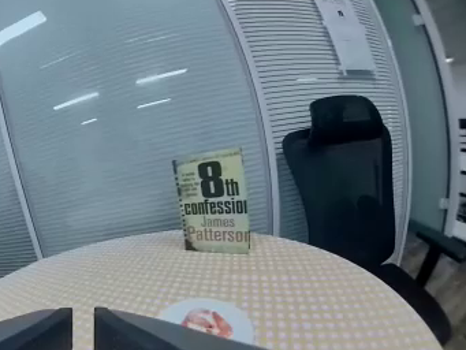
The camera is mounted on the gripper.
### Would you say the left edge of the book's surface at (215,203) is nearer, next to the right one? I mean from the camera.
no

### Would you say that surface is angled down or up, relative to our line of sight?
down

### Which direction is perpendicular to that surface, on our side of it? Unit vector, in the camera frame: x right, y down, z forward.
(-0.14, 0.14, -0.98)

